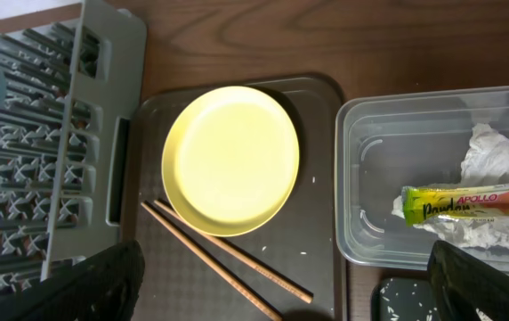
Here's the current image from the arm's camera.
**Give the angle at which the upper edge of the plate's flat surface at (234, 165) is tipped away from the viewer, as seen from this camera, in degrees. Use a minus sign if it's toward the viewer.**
8

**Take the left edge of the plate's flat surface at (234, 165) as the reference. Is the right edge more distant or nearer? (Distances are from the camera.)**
Nearer

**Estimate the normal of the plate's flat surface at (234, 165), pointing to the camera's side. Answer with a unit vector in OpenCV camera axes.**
x=-0.37, y=-0.14, z=-0.92

